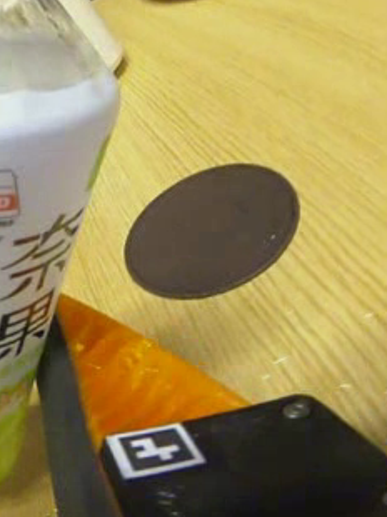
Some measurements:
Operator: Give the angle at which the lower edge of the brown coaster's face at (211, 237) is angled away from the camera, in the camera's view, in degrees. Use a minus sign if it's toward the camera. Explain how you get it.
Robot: Normal (right, down, forward): [-0.33, -0.47, -0.82]
Result: -31
